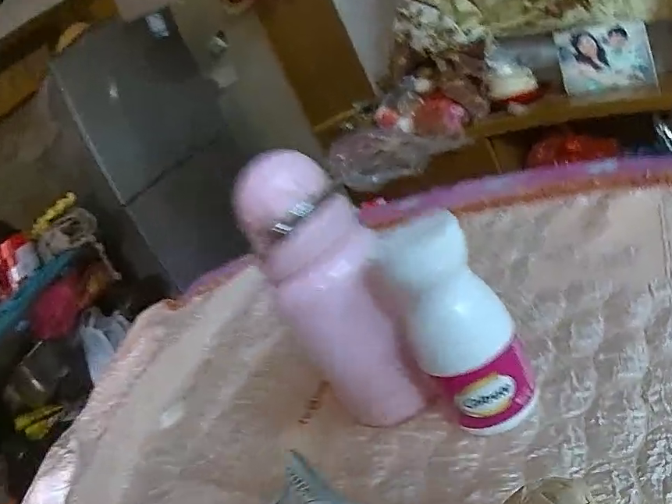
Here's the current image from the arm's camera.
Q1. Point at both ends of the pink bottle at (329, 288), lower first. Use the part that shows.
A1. (399, 424) and (268, 150)

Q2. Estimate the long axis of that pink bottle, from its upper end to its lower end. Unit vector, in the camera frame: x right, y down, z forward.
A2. (0.42, 0.88, 0.20)

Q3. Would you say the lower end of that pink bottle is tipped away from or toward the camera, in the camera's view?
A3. away

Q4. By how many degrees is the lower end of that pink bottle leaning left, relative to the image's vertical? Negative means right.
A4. -26

